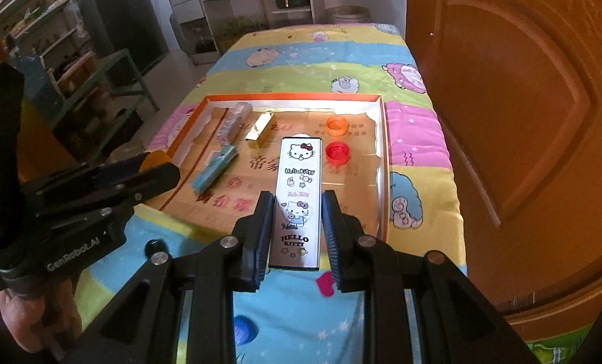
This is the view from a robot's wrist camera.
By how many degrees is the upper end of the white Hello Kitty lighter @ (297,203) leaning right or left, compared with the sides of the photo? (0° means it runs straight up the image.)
right by 3°

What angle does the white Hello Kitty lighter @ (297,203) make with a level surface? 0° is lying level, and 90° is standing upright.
9°

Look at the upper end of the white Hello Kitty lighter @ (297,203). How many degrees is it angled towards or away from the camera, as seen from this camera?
away from the camera by 20°

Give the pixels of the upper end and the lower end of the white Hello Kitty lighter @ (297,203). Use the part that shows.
(300,136) and (294,269)

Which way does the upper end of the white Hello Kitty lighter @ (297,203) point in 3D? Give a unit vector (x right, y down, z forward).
(0.04, -0.91, 0.41)

